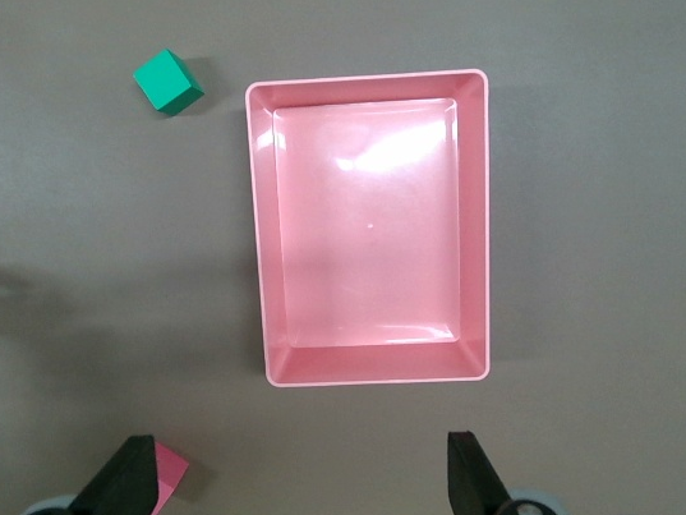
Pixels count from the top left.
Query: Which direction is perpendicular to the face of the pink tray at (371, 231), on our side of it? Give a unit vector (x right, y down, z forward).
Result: (-0.04, 0.16, -0.99)
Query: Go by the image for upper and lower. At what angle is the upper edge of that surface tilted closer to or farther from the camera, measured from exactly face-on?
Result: 6° closer
